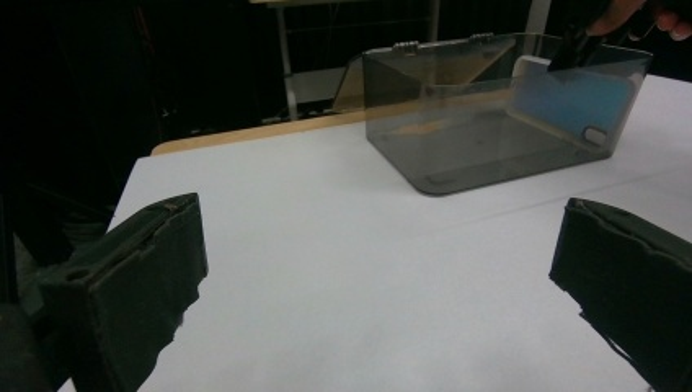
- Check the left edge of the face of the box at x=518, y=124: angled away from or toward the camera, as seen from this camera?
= toward the camera
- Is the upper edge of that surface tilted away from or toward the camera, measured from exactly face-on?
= toward the camera
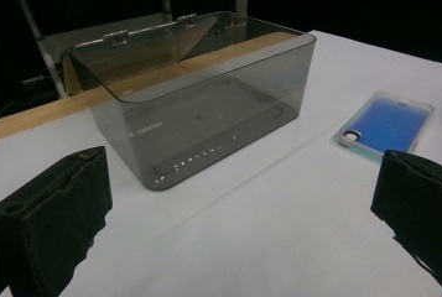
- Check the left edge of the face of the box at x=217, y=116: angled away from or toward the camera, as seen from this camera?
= toward the camera
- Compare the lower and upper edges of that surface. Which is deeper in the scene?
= the lower edge
